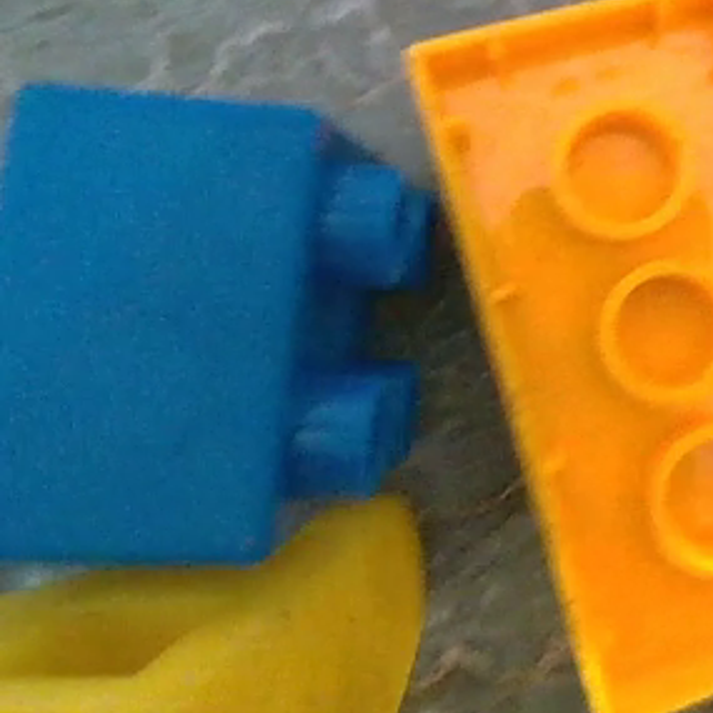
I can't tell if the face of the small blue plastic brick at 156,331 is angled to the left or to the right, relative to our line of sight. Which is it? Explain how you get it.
Normal (right, down, forward): (-0.17, 0.05, -0.98)
Result: To the left
